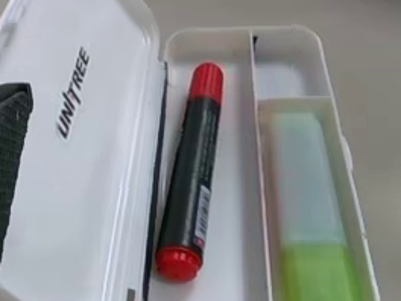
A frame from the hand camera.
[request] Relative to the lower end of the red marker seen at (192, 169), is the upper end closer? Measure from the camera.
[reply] no
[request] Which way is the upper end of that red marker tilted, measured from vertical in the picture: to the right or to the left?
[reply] to the right
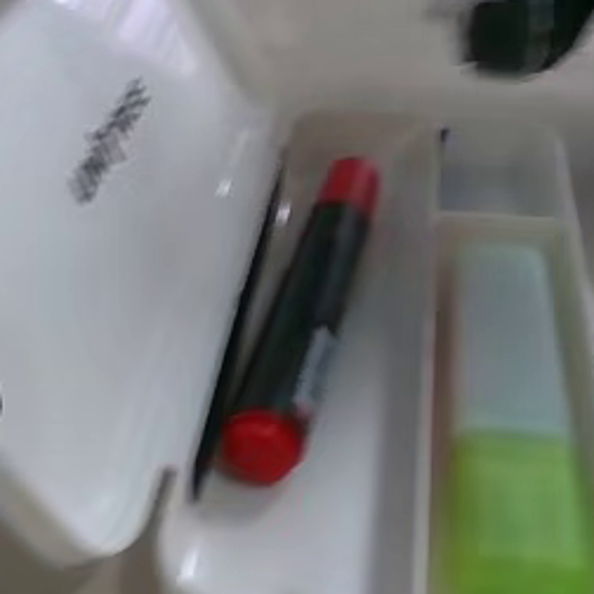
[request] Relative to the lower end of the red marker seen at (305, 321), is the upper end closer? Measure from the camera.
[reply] no
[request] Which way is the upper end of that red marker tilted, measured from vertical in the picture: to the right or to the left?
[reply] to the right
